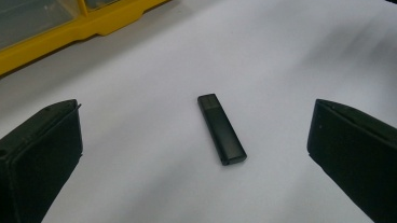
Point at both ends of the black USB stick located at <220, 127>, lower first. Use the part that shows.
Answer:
<235, 163> and <205, 94>
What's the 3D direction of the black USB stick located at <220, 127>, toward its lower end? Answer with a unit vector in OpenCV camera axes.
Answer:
x=0.30, y=0.79, z=-0.53
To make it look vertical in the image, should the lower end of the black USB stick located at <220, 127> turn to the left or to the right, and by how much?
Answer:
turn it to the left by 23 degrees
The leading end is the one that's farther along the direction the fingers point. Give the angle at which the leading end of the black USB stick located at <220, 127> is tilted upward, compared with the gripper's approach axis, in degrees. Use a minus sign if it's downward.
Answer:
33
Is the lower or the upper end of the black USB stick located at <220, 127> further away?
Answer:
the upper end
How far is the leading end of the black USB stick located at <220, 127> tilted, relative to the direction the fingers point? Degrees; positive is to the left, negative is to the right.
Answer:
16
